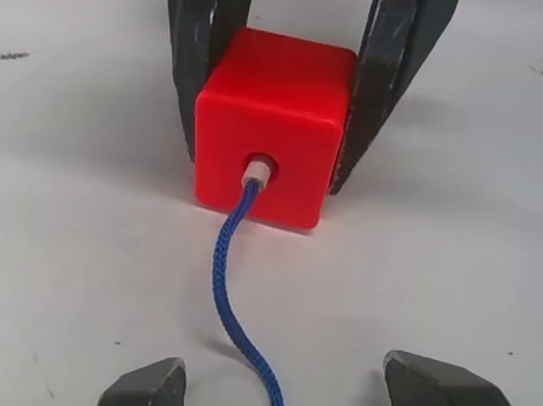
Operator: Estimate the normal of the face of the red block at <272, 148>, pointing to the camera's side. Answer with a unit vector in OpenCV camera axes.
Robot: (-0.21, 0.60, -0.77)
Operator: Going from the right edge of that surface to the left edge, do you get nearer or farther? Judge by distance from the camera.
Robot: farther
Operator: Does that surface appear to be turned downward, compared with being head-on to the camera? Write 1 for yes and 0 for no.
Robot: 1
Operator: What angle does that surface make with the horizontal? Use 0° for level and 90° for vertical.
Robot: 84°
